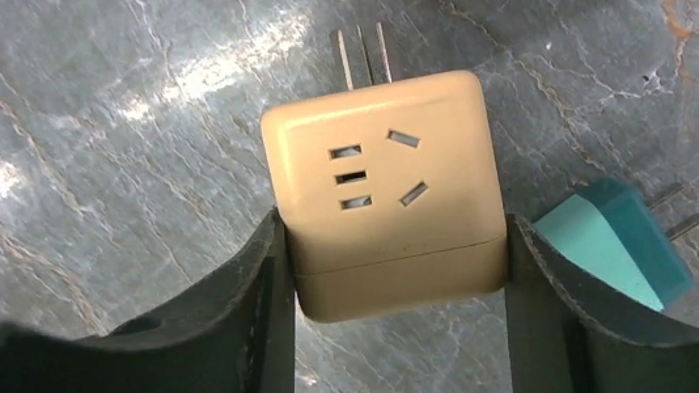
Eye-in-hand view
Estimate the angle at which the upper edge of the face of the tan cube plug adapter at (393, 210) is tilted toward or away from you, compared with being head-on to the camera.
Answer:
toward by 10 degrees
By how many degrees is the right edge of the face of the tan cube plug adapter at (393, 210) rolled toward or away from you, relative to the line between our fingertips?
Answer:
toward by 1 degree
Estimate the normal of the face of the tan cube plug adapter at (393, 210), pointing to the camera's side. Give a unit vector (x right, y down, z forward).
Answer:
(-0.15, 0.14, -0.98)
